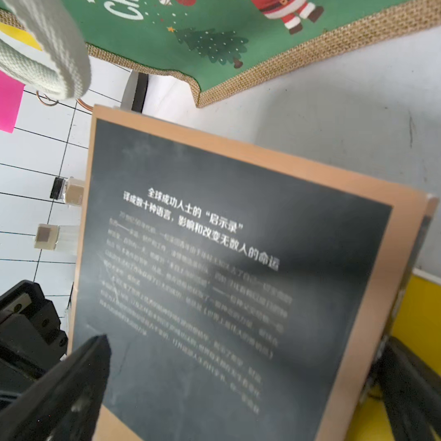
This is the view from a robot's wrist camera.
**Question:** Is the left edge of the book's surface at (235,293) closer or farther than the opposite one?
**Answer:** farther

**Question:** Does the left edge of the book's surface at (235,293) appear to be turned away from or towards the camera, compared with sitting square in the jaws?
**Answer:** away from the camera

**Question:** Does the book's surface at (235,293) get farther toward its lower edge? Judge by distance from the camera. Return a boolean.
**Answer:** true

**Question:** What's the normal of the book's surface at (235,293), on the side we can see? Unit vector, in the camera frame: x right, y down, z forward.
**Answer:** [-0.54, 0.13, -0.83]

